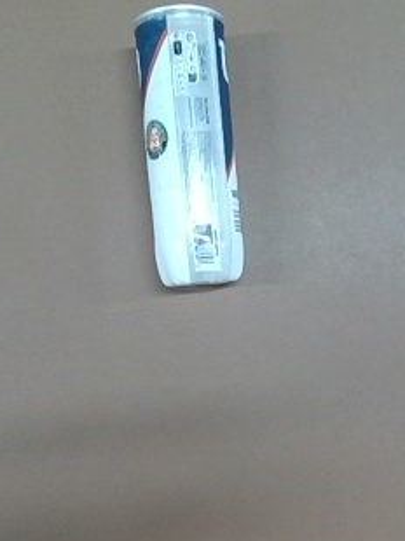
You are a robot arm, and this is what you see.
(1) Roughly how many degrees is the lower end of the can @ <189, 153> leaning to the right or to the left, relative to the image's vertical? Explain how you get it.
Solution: Ends: lower <202, 284>; upper <175, 4>
Result: 5 deg right
